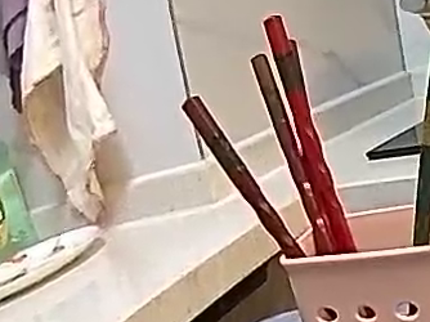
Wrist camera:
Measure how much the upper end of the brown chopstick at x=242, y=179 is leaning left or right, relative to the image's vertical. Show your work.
Ends: upper x=186, y=98; lower x=300, y=260
Result: 35 deg left
